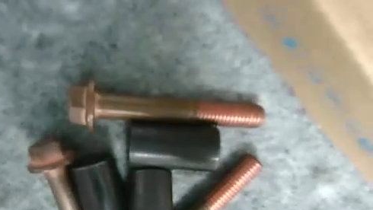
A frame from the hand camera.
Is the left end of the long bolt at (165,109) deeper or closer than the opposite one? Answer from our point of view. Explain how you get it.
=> Ends: left (69,103); right (265,115)
Axis, right to left (right, down, forward): x=-0.96, y=-0.08, z=-0.26
Result: Closer
